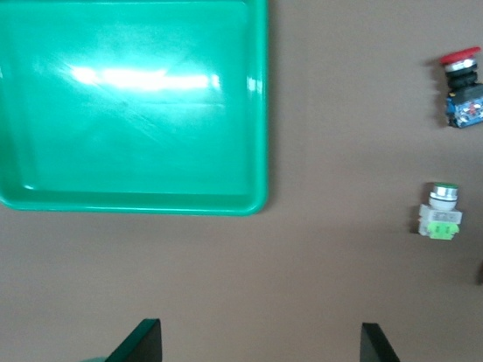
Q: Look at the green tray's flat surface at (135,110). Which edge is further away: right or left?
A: left
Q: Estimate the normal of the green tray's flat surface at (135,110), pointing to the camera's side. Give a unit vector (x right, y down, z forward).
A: [-0.17, 0.20, -0.97]
